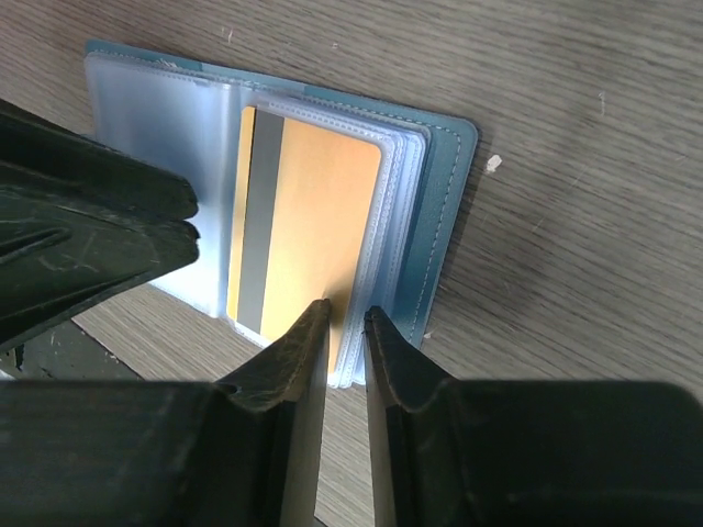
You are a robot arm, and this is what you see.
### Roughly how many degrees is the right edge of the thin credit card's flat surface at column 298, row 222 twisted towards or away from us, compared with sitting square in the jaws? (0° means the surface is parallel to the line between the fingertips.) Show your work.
Normal (right, down, forward): x=-0.52, y=0.27, z=-0.81
Line between the fingertips: x=1.00, y=0.01, z=0.00
Result: Towards us by 31°

